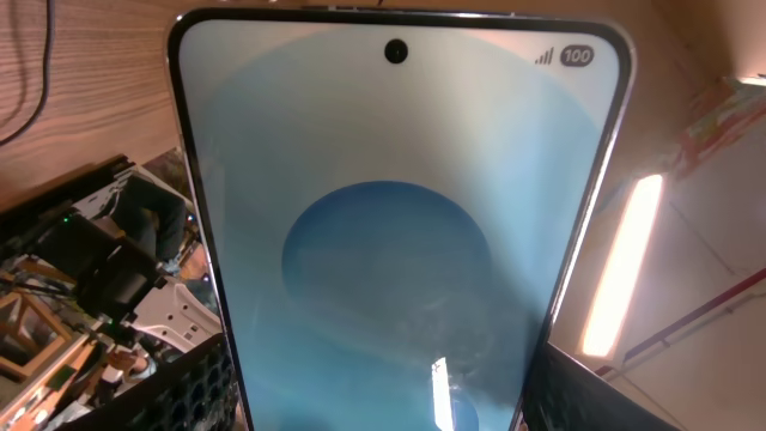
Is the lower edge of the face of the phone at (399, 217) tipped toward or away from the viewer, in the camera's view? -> away
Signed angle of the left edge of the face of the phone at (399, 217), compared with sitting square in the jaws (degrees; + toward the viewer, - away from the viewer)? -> -1
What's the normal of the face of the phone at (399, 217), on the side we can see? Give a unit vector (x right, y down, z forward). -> (-0.03, 0.42, -0.91)
